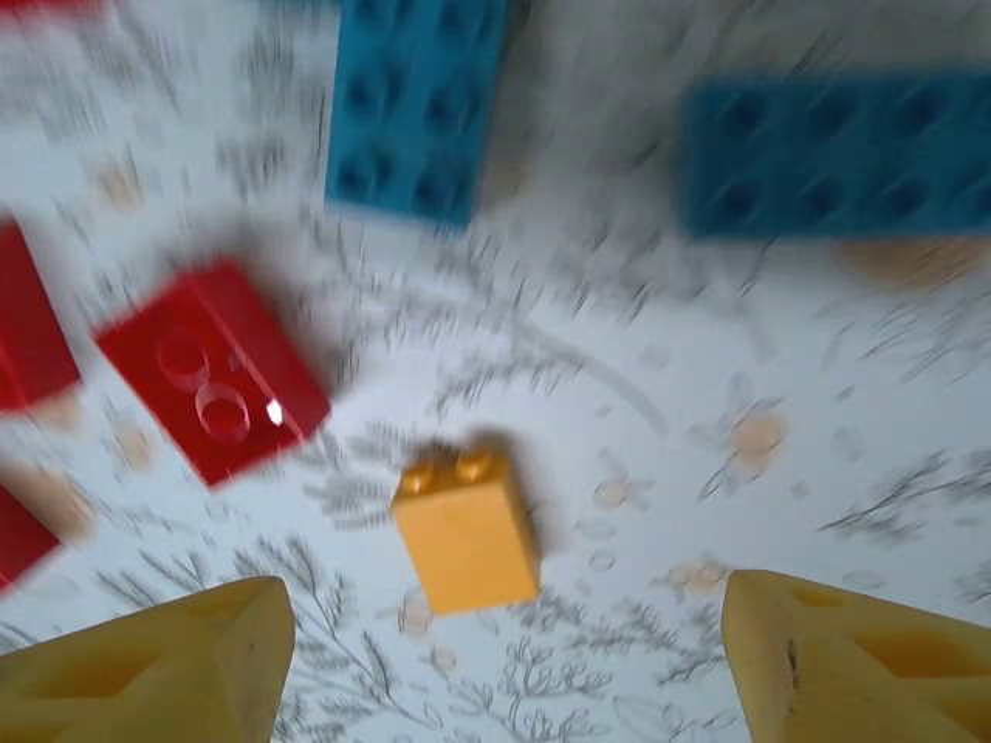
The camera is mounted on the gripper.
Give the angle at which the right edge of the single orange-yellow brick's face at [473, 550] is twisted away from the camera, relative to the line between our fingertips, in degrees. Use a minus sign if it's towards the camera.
-5
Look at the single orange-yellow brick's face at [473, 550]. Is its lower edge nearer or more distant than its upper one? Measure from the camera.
More distant
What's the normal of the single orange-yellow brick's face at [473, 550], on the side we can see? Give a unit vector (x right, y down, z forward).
[-0.08, 0.35, -0.94]
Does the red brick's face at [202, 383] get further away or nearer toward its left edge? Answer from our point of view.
Further away
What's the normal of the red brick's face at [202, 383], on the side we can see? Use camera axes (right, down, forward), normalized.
[-0.08, 0.33, -0.94]
